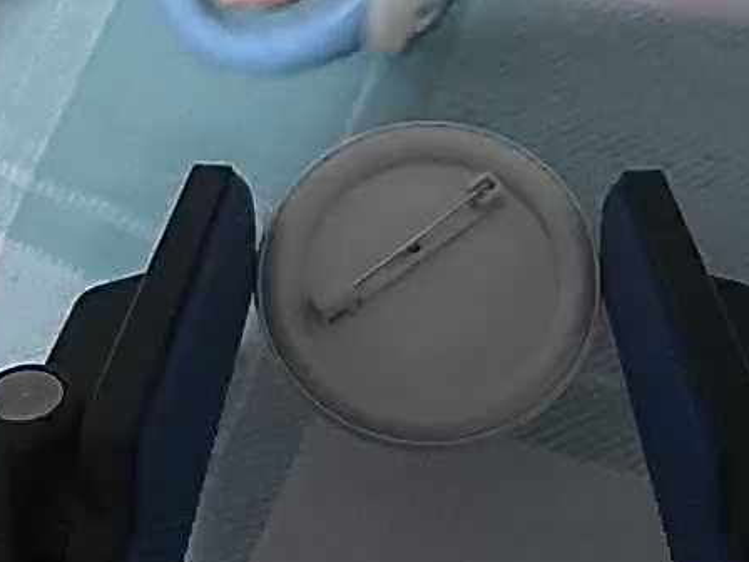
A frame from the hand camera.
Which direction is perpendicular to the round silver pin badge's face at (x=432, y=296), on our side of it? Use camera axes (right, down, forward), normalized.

(-0.20, -0.04, -0.98)

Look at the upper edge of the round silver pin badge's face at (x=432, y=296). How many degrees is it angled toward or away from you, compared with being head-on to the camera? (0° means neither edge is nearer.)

2 deg away from me

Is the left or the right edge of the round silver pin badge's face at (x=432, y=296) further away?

The left edge

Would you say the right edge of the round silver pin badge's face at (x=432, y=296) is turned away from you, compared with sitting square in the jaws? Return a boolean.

False

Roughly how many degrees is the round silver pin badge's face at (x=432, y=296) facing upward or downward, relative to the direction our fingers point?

37 deg upward

